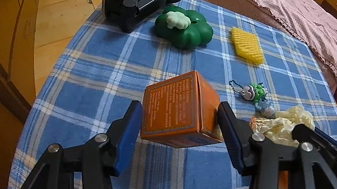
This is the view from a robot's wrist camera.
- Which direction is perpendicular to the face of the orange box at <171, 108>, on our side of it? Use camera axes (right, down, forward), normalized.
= [-0.51, -0.43, -0.74]
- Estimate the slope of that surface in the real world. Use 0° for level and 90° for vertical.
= 42 degrees
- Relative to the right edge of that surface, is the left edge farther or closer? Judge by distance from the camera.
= Farther
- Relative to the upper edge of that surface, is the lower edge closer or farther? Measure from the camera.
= Closer
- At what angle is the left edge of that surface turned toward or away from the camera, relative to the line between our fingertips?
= Away by 28 degrees
